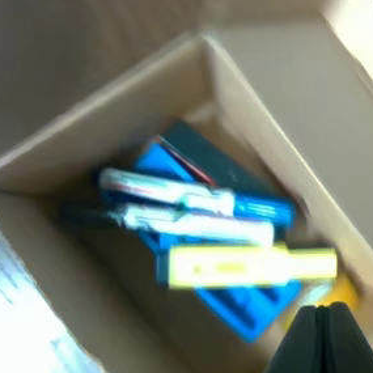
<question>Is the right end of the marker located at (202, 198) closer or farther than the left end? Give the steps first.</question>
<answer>Ends: right (294, 216); left (99, 177)
Axis, left to right (right, down, forward): [0.93, 0.20, -0.30]
Result: Closer.</answer>
